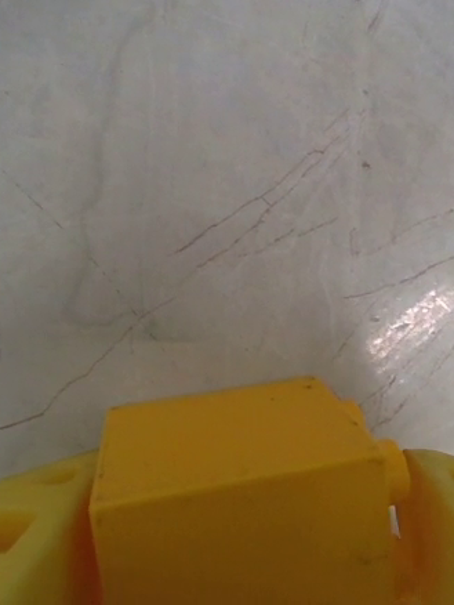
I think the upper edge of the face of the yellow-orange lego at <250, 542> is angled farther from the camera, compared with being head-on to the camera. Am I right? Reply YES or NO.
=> NO
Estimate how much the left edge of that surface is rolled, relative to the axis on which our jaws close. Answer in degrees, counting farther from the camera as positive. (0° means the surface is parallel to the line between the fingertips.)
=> -8
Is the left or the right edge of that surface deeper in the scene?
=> The right edge
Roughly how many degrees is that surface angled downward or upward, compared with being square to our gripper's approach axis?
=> Upward by 21°
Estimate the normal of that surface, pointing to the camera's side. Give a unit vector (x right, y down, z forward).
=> (0.08, 0.14, -0.99)
